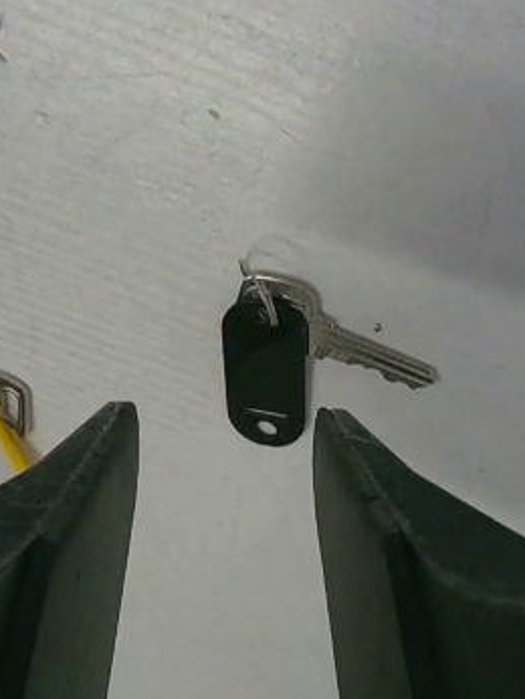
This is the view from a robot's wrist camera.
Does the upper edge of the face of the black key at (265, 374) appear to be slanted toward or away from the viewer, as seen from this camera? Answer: Toward
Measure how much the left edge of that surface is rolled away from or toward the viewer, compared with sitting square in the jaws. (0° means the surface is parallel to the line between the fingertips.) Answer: 19° away
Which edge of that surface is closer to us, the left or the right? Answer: Right
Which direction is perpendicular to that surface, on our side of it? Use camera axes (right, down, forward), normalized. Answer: x=-0.30, y=0.56, z=-0.77
